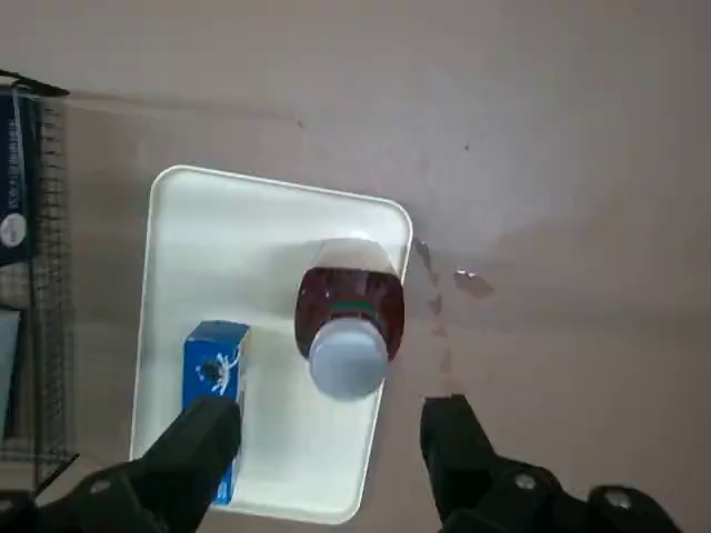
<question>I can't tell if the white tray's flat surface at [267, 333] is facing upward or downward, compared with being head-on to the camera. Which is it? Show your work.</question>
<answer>Normal (right, down, forward): (0.01, 0.17, -0.99)
Result: Downward</answer>
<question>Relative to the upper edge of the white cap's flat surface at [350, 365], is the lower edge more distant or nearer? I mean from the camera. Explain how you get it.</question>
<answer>Normal (right, down, forward): (0.00, 0.14, -0.99)
Result: More distant</answer>
